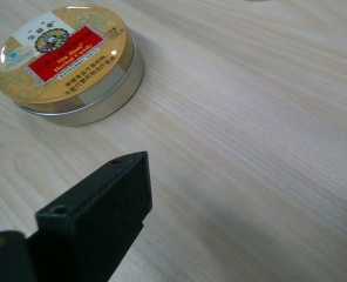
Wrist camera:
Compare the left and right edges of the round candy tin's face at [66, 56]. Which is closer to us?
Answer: Right
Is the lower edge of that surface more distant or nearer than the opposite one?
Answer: Nearer
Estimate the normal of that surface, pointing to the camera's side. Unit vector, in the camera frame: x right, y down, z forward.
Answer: (-0.31, -0.42, -0.85)
